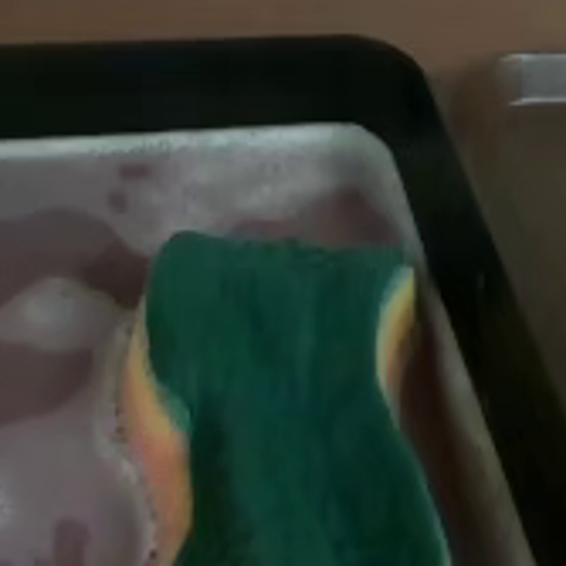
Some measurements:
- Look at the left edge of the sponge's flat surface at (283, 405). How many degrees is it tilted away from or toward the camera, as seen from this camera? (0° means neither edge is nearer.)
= 4° toward the camera
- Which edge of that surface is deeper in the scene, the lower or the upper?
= the upper edge
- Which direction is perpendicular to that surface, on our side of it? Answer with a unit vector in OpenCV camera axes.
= (0.06, -0.66, -0.75)
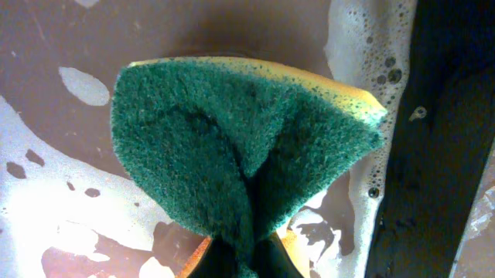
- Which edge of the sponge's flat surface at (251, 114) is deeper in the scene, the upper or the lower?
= the lower edge
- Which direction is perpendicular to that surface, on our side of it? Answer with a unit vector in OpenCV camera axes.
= (-0.13, 0.24, -0.96)
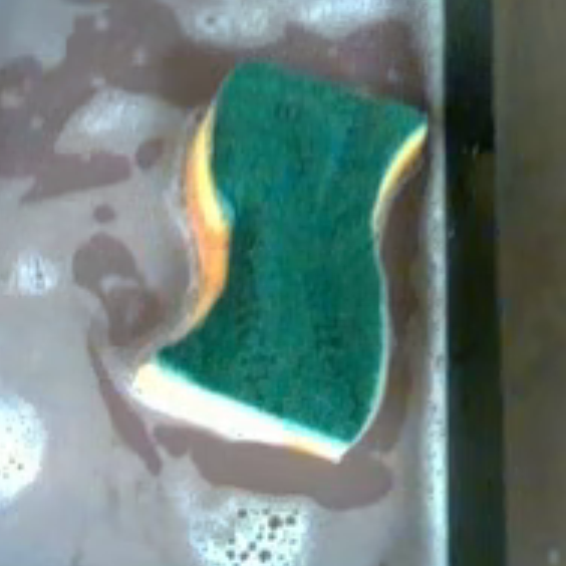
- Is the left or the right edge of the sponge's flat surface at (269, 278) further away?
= the right edge
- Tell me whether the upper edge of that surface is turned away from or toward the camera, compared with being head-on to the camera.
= away from the camera
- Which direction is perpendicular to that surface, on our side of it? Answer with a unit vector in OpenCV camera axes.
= (0.16, -0.32, -0.93)
